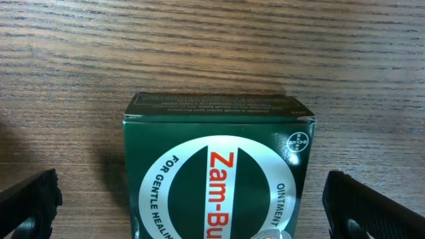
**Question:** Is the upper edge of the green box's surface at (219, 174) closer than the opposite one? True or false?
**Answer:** true

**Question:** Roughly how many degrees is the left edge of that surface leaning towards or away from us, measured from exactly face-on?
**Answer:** 7 degrees towards

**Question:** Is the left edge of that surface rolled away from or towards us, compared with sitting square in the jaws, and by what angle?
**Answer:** 1 degree towards

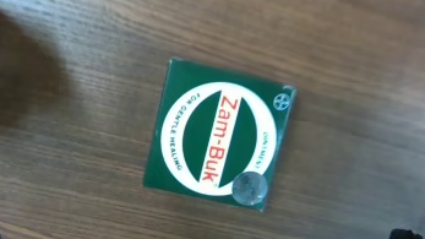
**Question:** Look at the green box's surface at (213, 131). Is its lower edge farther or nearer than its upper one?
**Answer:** farther

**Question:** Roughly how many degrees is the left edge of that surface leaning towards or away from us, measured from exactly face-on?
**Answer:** 5 degrees towards

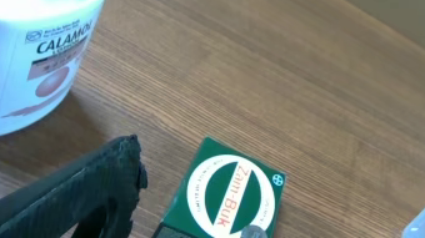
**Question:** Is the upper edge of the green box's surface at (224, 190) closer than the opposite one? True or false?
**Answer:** false

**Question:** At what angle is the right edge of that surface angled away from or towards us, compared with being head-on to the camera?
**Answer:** 24 degrees away

